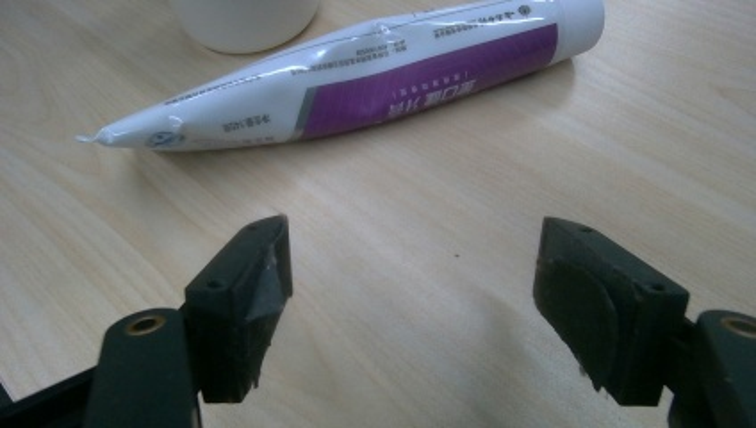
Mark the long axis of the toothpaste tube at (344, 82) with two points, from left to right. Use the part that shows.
(85, 151) and (603, 16)
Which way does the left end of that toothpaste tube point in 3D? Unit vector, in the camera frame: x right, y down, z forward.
x=-0.94, y=0.30, z=-0.16
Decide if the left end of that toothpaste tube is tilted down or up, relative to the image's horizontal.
Down.
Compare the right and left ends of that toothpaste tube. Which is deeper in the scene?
The right end.
